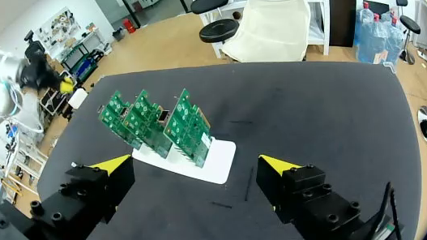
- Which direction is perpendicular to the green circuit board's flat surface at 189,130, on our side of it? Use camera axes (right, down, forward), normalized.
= (0.89, 0.15, -0.43)
